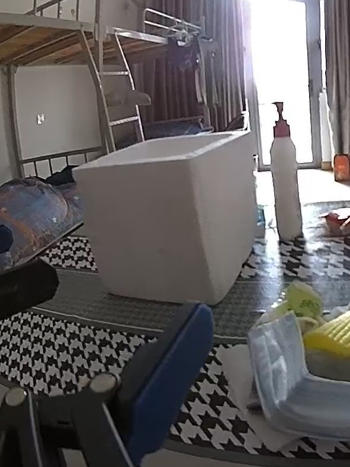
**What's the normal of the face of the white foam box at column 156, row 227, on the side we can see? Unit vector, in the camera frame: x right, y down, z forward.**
[-0.48, 0.40, -0.78]

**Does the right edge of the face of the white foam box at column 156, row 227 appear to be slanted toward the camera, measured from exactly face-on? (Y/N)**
Y

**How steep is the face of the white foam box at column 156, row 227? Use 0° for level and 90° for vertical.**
90 degrees

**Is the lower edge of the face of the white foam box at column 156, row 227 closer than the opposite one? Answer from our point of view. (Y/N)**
N

